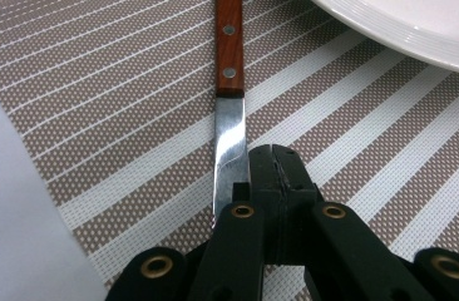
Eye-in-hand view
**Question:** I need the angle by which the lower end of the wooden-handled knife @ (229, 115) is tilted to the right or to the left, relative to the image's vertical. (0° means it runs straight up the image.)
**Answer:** 0 deg

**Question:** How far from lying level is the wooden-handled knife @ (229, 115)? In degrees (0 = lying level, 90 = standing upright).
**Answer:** 4 deg

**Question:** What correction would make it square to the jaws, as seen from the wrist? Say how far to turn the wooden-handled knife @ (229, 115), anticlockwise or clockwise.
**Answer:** turn it 1 deg clockwise

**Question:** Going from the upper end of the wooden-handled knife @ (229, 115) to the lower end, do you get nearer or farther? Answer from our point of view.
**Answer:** nearer

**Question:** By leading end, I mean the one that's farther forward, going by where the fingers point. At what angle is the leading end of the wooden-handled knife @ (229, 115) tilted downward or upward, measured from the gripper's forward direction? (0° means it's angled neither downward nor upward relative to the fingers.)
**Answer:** 52 deg up

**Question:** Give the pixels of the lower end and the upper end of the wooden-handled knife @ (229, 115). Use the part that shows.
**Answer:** (229, 220) and (230, 0)

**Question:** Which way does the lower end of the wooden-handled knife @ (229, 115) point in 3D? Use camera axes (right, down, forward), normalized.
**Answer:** (-0.01, 0.94, -0.35)

